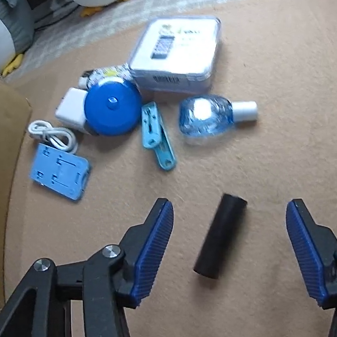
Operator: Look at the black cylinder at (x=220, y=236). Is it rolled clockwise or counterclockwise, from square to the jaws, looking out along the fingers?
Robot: CW
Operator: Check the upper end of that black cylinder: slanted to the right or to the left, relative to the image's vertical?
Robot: right
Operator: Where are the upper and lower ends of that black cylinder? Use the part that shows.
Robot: (x=237, y=196) and (x=203, y=276)
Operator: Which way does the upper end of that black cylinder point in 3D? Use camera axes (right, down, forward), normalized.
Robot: x=0.42, y=-0.90, z=0.10
